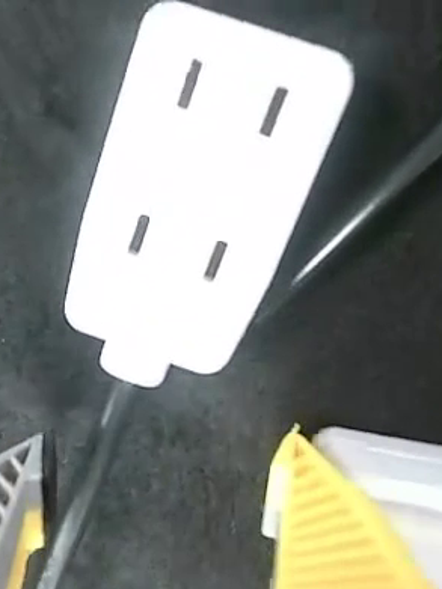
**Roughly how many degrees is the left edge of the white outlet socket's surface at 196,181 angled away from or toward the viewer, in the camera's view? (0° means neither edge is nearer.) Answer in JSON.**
{"direction": "away", "degrees": 1}

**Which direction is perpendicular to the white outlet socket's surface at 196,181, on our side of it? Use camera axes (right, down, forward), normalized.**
[0.01, 0.23, -0.97]

